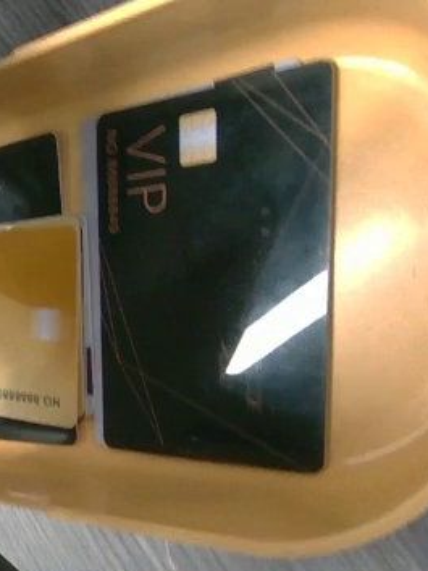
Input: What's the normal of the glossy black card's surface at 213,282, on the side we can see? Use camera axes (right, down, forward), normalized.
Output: (-0.37, 0.02, -0.93)
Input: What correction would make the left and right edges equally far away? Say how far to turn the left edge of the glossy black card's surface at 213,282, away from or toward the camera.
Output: Turn it 22 degrees toward the camera.
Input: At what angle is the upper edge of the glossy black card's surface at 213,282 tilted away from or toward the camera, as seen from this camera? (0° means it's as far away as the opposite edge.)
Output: 1 degree toward.
